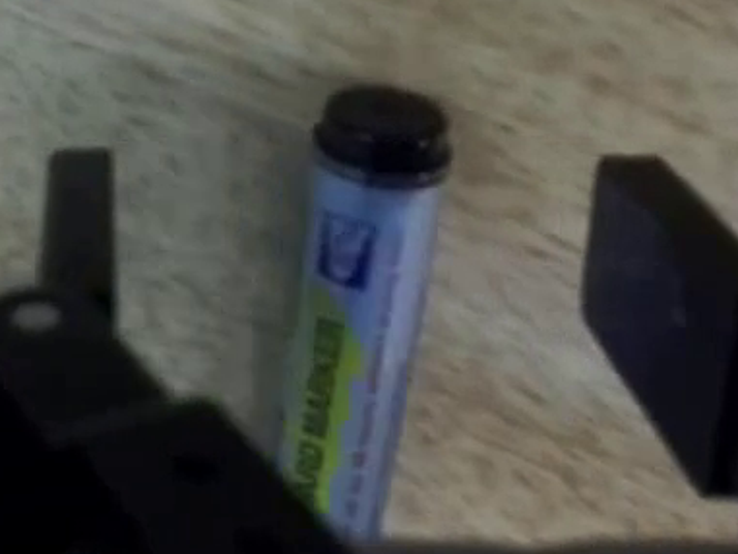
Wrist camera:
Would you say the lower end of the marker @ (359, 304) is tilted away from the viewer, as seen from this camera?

yes

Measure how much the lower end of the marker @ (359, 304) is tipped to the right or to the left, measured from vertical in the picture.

left by 8°

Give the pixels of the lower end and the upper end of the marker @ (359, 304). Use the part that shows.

(326, 532) and (390, 87)

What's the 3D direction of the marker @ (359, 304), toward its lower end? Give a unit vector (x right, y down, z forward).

(-0.13, 0.84, 0.52)

